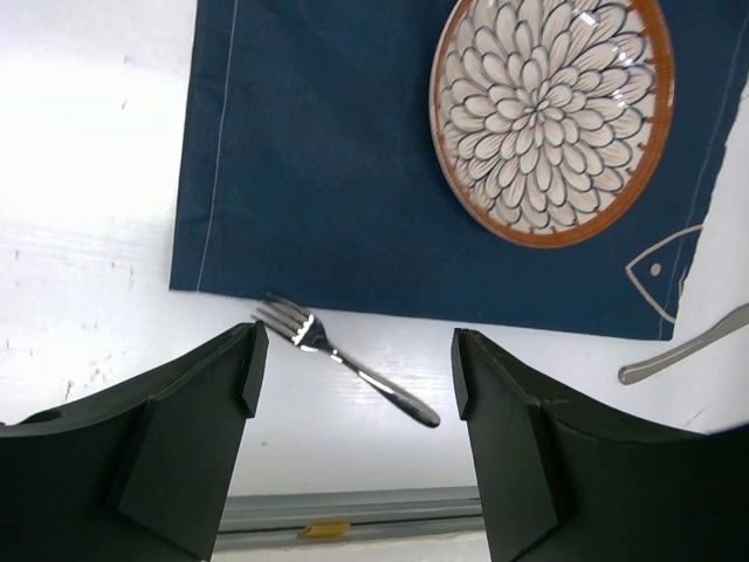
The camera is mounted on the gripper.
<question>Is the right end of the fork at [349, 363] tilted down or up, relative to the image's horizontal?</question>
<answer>Down.</answer>
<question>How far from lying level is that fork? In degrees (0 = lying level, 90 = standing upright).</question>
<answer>0°.</answer>
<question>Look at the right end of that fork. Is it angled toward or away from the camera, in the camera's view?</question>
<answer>Away.</answer>
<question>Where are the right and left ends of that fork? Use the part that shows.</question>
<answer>[439, 425] and [261, 302]</answer>
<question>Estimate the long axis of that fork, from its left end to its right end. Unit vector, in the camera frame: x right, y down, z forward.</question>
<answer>[0.72, 0.58, 0.39]</answer>
